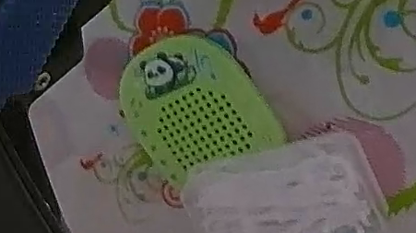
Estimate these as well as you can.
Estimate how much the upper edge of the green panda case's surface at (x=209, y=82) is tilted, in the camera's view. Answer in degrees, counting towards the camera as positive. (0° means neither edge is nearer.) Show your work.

Normal (right, down, forward): x=-0.35, y=0.17, z=-0.92
Result: 7

